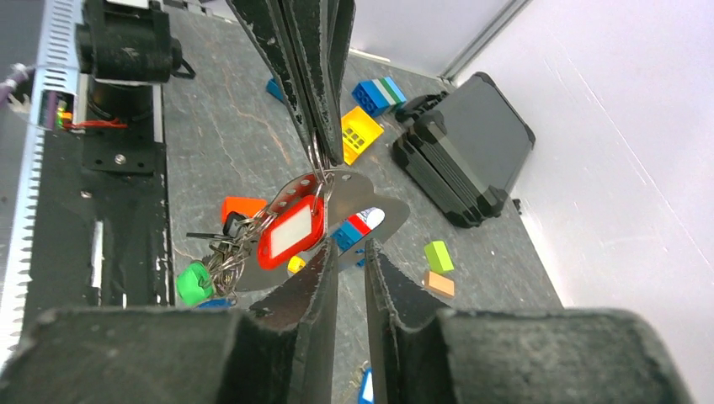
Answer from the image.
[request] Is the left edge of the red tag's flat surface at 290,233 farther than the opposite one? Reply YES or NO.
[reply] YES
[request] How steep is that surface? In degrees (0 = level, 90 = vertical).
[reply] 75 degrees.
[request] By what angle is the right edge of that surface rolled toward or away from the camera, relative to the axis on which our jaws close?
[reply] Toward by 43 degrees.
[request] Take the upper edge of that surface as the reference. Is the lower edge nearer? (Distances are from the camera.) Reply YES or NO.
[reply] YES
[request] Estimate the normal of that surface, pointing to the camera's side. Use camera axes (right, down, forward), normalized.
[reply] [-0.68, -0.19, -0.71]
